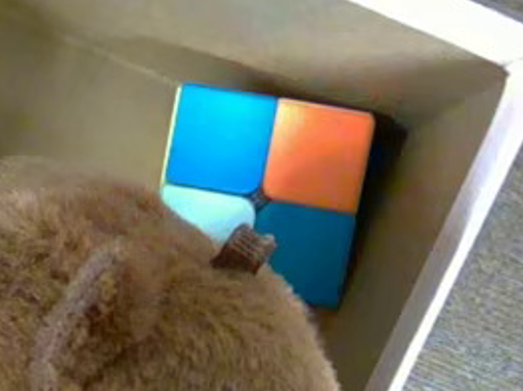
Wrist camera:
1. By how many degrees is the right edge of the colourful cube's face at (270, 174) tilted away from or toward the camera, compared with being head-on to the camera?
10 degrees away from the camera.
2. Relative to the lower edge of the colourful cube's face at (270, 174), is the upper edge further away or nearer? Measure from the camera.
Further away.
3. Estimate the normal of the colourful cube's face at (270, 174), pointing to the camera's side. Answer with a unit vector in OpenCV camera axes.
[0.16, -0.12, -0.98]
